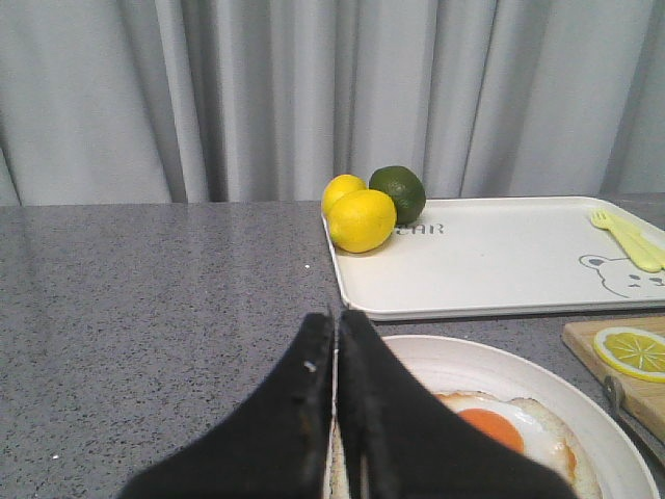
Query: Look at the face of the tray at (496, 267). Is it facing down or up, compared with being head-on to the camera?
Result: Up
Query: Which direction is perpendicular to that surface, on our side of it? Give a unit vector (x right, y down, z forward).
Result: x=0.01, y=-0.91, z=-0.42
